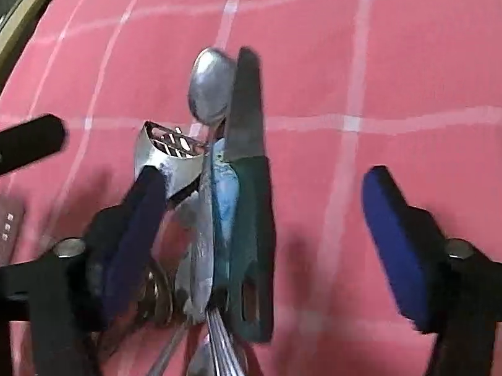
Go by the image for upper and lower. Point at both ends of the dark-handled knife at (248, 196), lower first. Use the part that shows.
(253, 342) and (245, 47)
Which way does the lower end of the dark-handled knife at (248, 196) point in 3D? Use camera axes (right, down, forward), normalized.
(0.02, 0.89, -0.45)
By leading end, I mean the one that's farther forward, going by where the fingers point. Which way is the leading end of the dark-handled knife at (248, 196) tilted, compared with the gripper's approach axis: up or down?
up
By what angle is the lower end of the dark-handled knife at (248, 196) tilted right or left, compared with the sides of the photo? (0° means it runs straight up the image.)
2 deg right
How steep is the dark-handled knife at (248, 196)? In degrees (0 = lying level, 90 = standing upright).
2 deg
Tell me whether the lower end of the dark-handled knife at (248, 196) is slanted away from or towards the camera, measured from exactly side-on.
towards
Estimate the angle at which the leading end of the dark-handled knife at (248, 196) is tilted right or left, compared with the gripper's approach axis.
3 deg left
